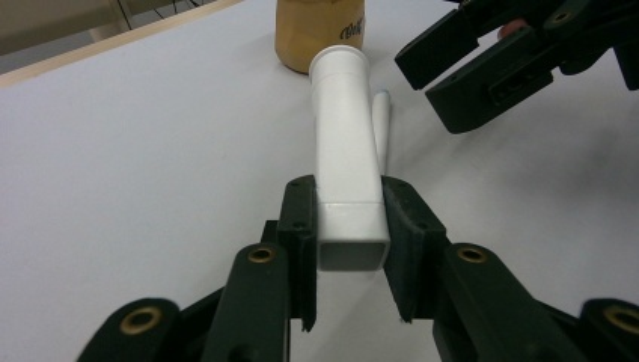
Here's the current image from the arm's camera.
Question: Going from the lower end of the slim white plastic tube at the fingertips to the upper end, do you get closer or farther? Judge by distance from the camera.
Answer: farther

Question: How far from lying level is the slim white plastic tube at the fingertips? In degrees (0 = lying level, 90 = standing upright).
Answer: 11 degrees

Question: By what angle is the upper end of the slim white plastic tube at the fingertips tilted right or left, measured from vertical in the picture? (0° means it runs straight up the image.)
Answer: 6 degrees left

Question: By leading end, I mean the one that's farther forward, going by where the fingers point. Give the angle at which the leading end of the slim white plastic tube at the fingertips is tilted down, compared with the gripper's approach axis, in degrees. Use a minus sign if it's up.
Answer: -40

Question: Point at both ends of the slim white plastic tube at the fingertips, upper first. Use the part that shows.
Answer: x=337, y=45 and x=358, y=270

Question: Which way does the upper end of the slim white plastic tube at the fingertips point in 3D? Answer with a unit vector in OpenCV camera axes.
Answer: (-0.03, -0.84, 0.54)

